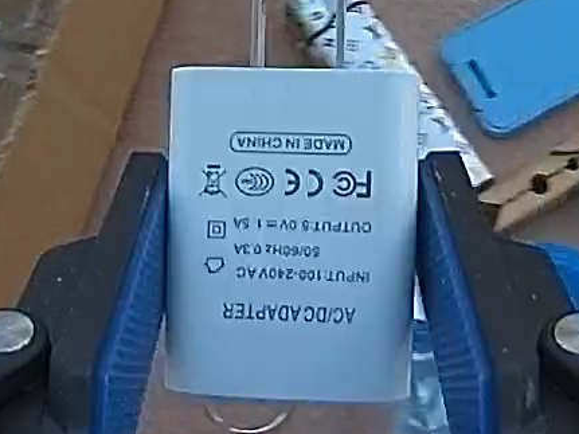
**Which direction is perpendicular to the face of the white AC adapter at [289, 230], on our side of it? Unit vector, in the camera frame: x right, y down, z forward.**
[-0.07, 0.03, -1.00]

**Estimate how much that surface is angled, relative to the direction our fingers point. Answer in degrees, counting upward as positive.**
30

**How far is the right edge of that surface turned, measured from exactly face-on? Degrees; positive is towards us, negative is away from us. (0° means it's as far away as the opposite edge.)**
4

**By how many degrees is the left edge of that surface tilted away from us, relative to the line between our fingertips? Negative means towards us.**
4

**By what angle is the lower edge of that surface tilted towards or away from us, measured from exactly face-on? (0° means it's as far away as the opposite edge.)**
Away by 3°.

